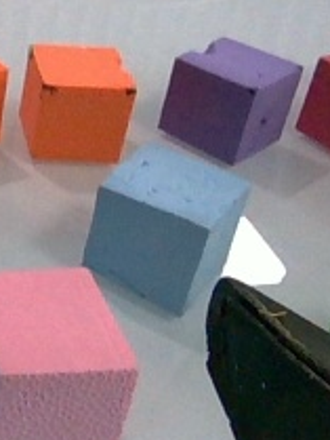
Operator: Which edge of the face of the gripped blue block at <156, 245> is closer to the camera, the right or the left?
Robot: Right.
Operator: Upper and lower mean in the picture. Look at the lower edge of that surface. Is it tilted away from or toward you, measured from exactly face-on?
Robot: Away.
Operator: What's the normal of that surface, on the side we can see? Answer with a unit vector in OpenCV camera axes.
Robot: (-0.45, 0.42, -0.79)
